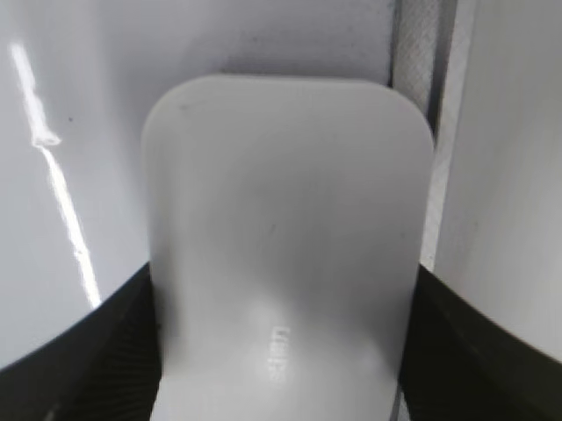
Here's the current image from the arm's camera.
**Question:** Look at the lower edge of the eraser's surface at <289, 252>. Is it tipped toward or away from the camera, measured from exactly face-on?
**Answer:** away from the camera

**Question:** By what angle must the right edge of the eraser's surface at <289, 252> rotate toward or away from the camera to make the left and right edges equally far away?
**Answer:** turn it toward the camera by 1°

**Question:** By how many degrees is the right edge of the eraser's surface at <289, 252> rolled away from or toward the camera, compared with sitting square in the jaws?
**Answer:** toward the camera by 2°

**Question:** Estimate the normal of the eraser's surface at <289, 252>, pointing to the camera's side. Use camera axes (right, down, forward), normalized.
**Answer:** (-0.01, 0.32, -0.95)

